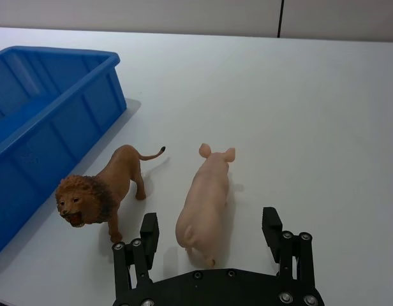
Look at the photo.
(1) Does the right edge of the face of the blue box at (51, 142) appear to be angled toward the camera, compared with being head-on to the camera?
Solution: no
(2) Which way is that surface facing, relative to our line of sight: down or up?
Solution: down
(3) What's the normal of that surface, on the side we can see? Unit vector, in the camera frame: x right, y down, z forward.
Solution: x=0.95, y=0.23, z=-0.23
